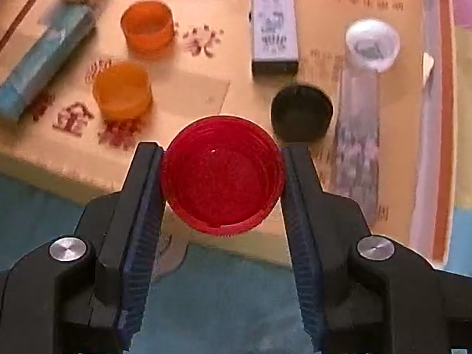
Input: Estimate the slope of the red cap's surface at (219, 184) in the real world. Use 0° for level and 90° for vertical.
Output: 15°
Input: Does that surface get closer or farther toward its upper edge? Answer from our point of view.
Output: farther
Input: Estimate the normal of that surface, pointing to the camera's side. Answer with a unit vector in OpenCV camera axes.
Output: x=0.02, y=-0.23, z=-0.97
